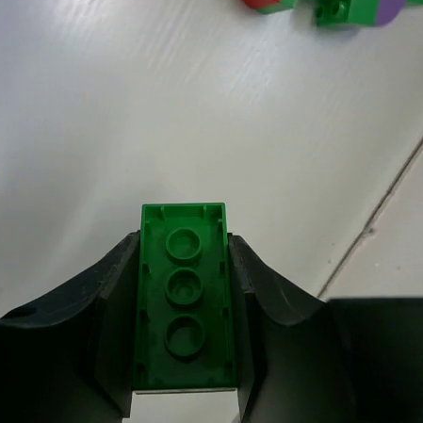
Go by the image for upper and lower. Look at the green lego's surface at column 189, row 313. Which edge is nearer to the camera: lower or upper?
Lower
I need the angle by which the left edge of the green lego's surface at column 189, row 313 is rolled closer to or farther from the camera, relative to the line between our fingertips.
Closer by 2 degrees
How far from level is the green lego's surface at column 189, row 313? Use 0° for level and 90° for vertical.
56 degrees
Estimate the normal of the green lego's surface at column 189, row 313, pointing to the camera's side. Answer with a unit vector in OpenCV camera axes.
[0.05, -0.55, -0.84]
